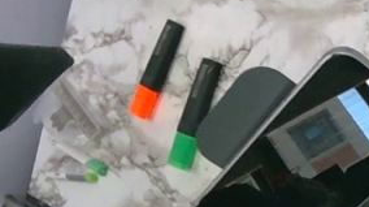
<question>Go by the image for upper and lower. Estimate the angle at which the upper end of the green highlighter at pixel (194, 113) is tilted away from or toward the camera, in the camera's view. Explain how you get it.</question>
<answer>Ends: upper (213, 60); lower (176, 167)
Axis, lower to upper (right, down, forward): [0.32, -0.95, -0.05]
Result: 4 deg toward</answer>
